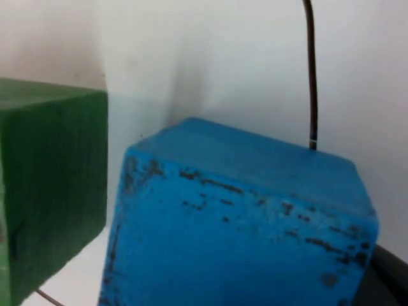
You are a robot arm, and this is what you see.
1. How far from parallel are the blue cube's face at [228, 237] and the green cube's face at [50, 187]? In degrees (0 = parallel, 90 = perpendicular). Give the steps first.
Normal (right, down, forward): (-0.19, 0.24, -0.95)
Other normal: (0.97, 0.13, -0.18)
Result: 89°
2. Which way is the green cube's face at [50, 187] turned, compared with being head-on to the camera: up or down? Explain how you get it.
Normal (right, down, forward): (0.97, 0.13, -0.18)
Result: Down
